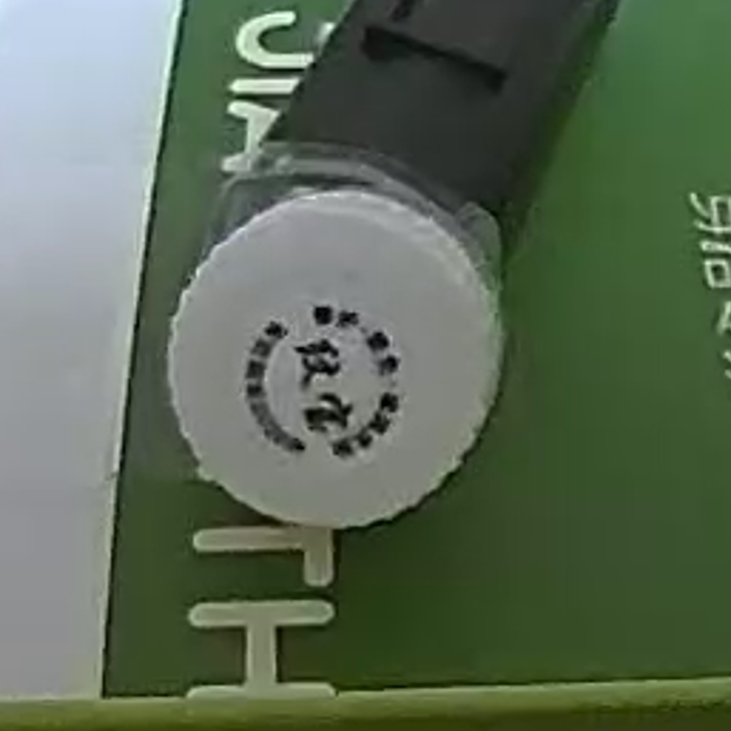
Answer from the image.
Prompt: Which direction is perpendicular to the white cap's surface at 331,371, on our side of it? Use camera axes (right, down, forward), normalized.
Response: (-0.01, 0.10, -1.00)

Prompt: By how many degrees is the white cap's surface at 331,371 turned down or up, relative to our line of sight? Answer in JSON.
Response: {"direction": "down", "degrees": 6}

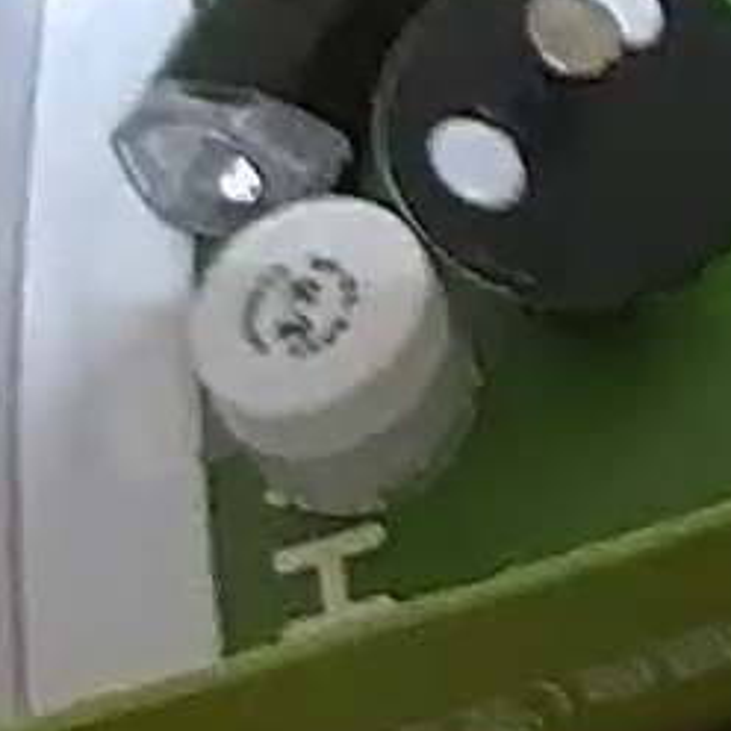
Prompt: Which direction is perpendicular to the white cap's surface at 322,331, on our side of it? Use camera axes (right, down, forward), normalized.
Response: (-0.31, -0.53, -0.79)

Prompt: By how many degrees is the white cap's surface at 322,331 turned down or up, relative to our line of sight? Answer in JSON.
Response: {"direction": "up", "degrees": 35}

